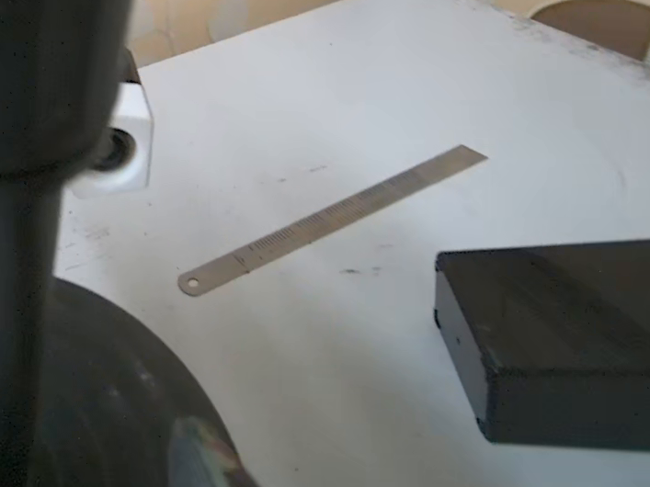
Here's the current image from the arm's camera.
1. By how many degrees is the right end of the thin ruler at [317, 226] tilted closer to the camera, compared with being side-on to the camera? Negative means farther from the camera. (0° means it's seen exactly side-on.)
-29
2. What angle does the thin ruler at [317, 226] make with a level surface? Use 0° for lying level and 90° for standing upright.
0°
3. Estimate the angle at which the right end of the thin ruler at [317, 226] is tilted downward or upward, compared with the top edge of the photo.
Up by 25°
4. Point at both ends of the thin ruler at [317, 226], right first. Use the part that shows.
[479, 149] and [180, 290]
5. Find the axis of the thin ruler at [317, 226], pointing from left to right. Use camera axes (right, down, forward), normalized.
[0.78, -0.42, 0.47]
